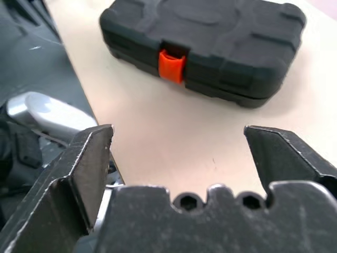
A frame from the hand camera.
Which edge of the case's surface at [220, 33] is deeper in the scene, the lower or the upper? The upper edge.
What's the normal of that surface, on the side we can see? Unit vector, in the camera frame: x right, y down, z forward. x=-0.03, y=-0.46, z=-0.89
